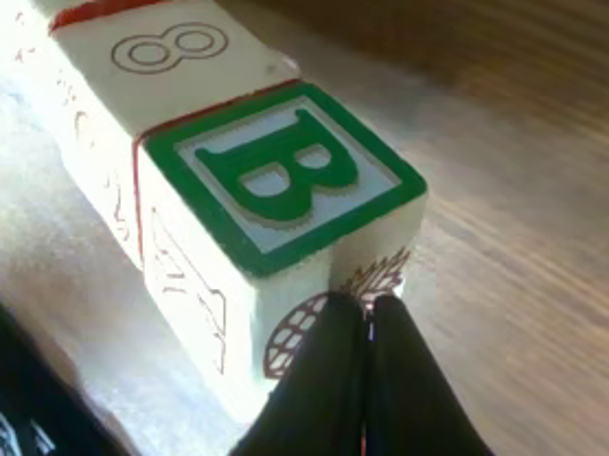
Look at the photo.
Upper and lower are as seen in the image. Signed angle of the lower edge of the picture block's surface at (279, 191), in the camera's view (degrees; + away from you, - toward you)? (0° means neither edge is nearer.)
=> -42
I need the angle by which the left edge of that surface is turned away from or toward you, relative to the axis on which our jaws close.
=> toward by 7 deg
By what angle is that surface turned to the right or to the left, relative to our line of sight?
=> right by 3 deg
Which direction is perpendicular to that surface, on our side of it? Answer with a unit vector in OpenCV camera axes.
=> x=0.06, y=-0.63, z=-0.78
